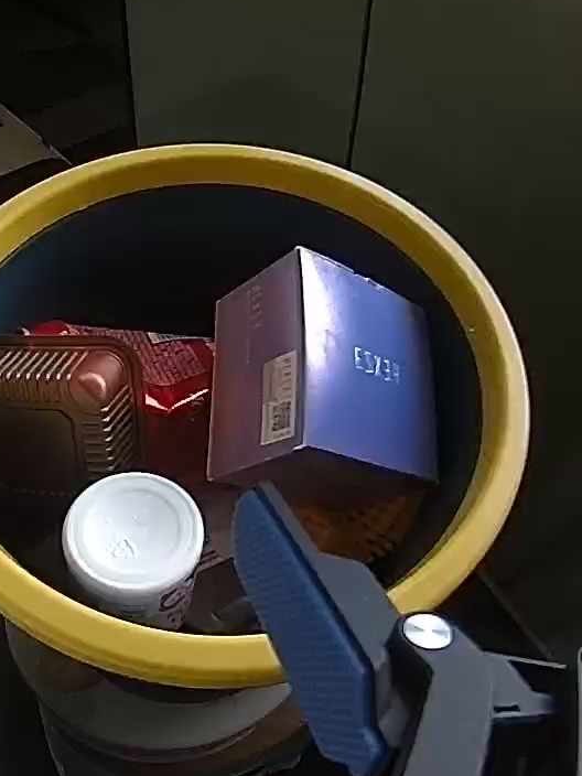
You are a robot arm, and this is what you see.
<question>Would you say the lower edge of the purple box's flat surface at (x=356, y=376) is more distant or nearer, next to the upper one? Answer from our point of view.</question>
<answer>Nearer</answer>
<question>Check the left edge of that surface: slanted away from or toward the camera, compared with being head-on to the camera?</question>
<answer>Toward</answer>
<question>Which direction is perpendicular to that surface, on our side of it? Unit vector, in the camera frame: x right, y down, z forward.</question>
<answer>(0.68, -0.27, -0.68)</answer>
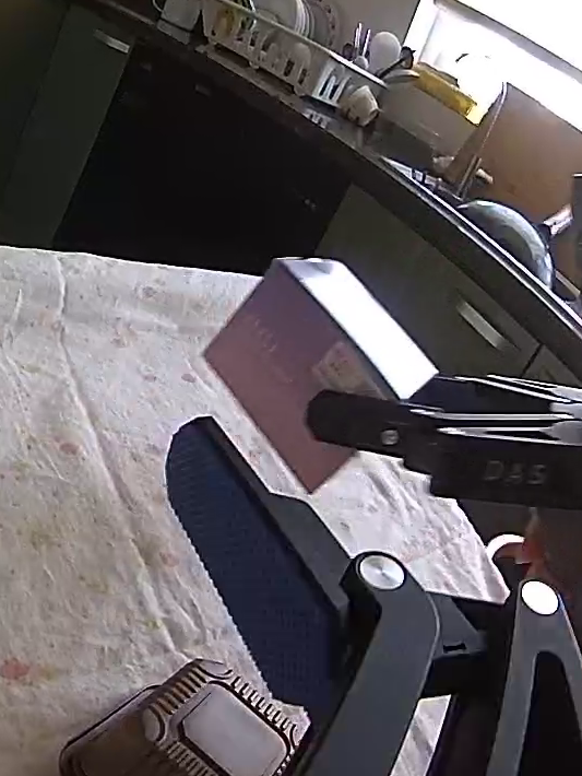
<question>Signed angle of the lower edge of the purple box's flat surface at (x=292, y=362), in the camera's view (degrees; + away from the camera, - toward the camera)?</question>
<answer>5</answer>
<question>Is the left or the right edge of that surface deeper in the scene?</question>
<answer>Left</answer>
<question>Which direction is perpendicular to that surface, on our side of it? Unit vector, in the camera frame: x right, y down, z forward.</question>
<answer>(-0.31, 0.11, -0.94)</answer>
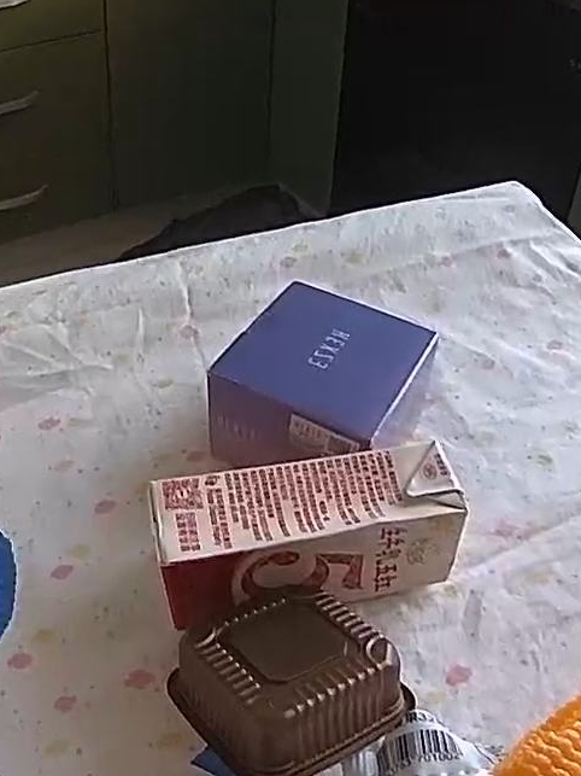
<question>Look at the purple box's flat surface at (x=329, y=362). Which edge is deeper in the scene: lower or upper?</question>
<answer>Upper</answer>
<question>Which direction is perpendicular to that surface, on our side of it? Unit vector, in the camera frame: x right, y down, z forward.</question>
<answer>(0.05, -0.71, -0.70)</answer>
